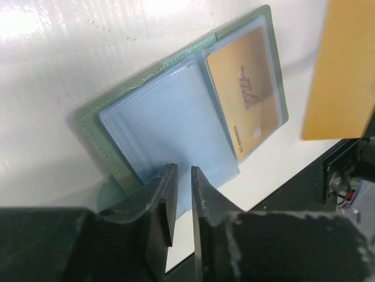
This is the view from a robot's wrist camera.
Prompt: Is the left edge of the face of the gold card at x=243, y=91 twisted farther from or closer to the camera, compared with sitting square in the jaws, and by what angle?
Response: Closer by 37 degrees

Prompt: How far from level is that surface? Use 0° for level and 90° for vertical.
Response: 2 degrees

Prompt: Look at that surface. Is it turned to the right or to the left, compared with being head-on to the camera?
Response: Right

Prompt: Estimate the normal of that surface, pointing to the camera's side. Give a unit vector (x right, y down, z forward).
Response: x=0.58, y=0.21, z=-0.79

